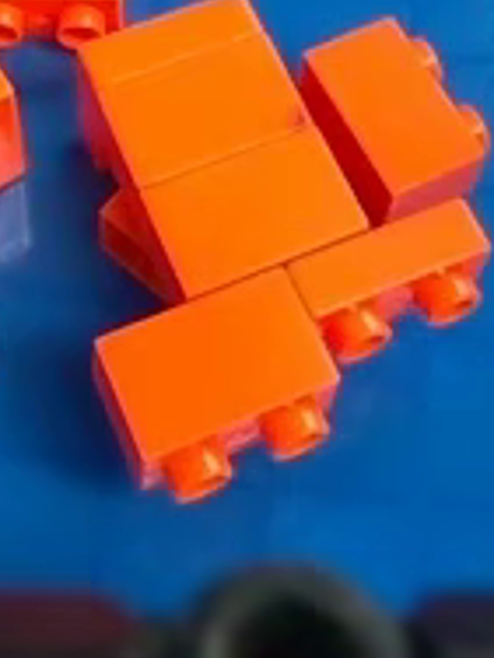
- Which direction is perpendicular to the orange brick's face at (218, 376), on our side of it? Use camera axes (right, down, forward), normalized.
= [0.09, -0.31, -0.94]
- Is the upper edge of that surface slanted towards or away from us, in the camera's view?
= Away from us
